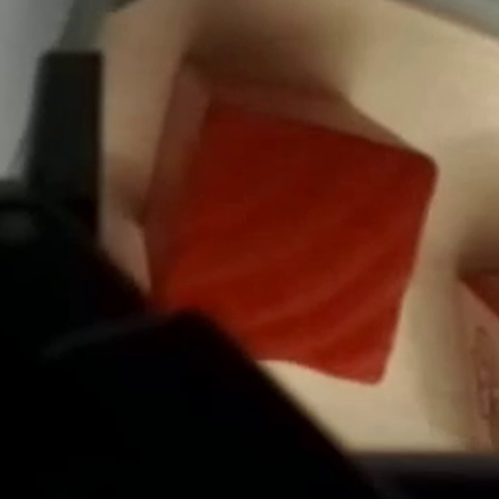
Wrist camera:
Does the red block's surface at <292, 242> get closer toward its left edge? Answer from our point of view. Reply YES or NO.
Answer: YES
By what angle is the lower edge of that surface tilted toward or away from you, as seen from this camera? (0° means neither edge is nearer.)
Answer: away by 4 deg
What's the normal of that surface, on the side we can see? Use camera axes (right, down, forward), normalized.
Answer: [0.13, 0.07, -0.99]
